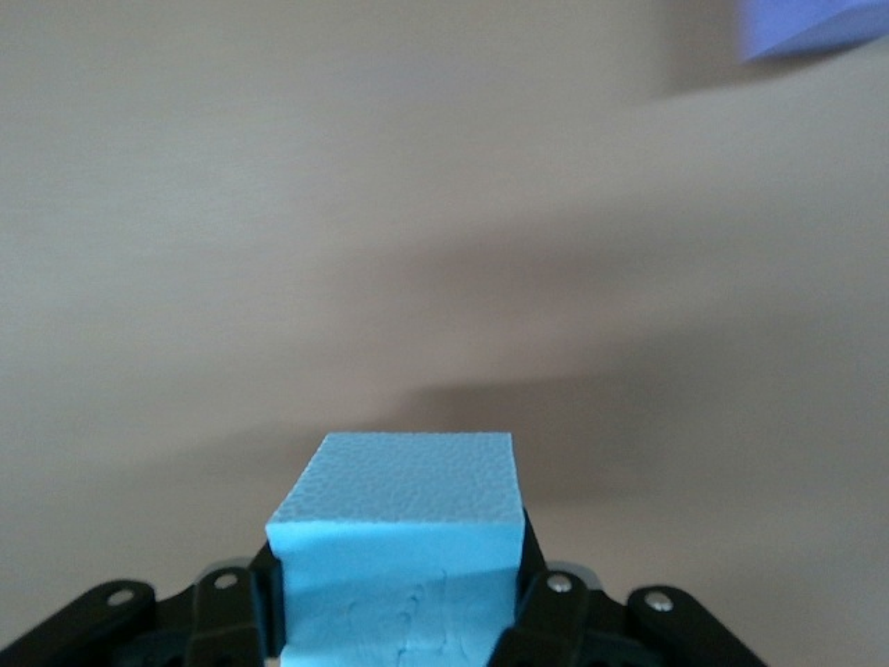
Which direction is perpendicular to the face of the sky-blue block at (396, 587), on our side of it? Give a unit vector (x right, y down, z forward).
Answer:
[-0.06, 0.12, -0.99]
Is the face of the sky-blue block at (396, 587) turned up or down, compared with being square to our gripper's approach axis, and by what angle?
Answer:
down by 1°
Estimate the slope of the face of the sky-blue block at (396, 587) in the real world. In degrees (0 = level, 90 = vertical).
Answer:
7°
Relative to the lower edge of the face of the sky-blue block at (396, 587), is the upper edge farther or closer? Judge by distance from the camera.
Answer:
closer
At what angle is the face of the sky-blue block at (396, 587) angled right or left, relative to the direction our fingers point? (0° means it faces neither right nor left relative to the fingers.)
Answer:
left by 4°
